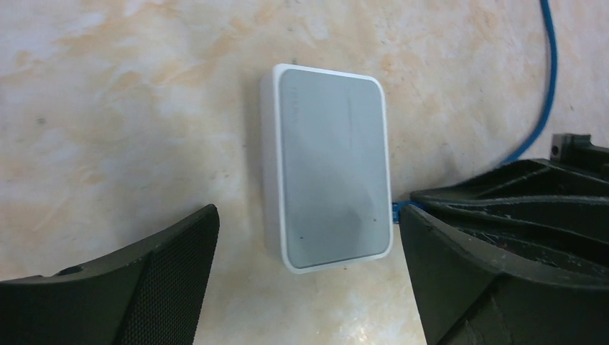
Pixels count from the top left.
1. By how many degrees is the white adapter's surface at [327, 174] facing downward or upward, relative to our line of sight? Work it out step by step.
Normal (right, down, forward): (0.45, -0.06, -0.89)
Result: Up by 4°
